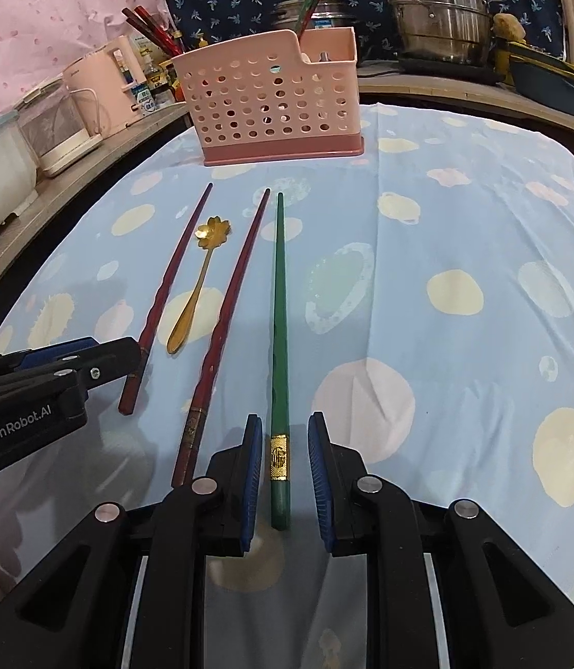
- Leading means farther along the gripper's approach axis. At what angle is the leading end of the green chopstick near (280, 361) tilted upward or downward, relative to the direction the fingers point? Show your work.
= Ends: upper (280, 192); lower (280, 530)
Axis, lower to upper (right, down, forward): [-0.01, -0.79, 0.61]
Fingers: [-0.01, -0.22, 0.98]
Result: 39 degrees up
